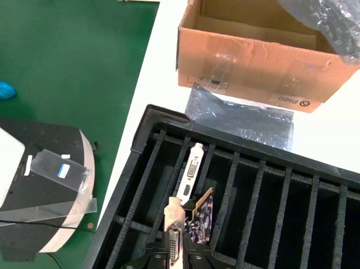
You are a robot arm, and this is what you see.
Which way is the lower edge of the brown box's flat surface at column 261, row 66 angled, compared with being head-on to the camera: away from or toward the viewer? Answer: away
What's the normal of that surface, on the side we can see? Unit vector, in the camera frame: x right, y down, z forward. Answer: x=-0.23, y=0.88, z=-0.42
